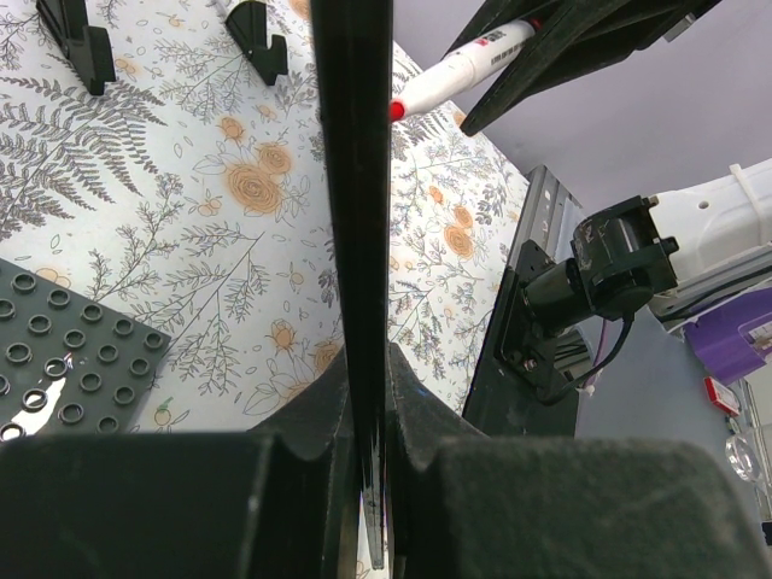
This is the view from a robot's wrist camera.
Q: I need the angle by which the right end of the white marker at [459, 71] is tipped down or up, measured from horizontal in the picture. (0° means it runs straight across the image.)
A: Up by 32°
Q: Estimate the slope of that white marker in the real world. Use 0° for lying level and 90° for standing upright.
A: 10°
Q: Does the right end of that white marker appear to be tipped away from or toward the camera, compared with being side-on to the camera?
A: Away from the camera
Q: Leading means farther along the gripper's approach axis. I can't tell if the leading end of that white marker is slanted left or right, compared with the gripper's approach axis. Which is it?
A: Right
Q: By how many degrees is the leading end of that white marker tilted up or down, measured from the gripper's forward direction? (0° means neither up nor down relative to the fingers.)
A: Down by 6°
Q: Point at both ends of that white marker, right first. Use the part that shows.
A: [538, 23] and [388, 115]
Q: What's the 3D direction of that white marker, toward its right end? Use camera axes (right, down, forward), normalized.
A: [0.56, -0.57, 0.61]
